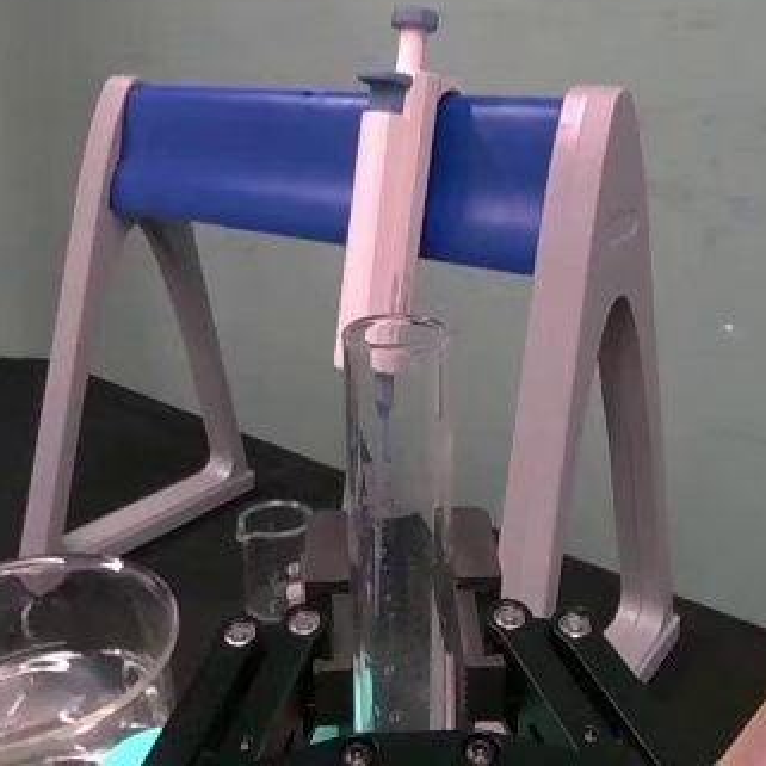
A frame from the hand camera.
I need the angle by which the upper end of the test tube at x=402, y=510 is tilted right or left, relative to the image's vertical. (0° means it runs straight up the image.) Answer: 2° left
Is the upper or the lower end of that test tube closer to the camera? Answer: upper
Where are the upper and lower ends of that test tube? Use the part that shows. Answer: x=396, y=315 and x=408, y=730
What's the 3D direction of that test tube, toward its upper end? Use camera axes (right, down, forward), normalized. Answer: (-0.03, -0.97, -0.24)
